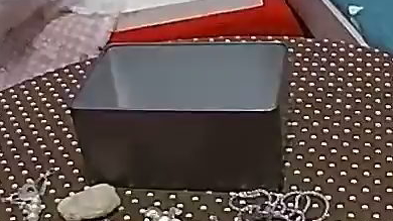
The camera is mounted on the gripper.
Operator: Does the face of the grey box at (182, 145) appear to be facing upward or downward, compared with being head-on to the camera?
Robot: downward
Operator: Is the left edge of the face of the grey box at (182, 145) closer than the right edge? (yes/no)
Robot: no
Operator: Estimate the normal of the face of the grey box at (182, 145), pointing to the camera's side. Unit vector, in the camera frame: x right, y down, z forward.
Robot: x=-0.19, y=0.55, z=-0.81
